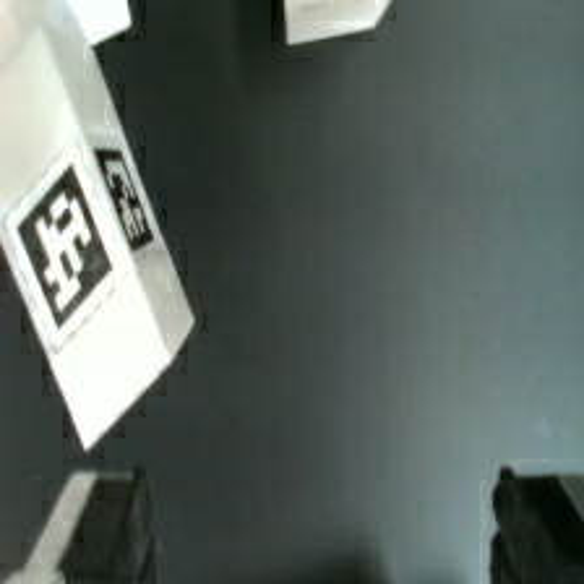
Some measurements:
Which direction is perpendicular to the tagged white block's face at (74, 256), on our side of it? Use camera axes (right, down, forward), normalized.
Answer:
(0.00, 0.15, -0.99)
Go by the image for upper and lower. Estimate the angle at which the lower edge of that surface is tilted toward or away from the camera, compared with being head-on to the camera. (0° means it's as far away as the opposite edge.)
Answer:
7° away from the camera
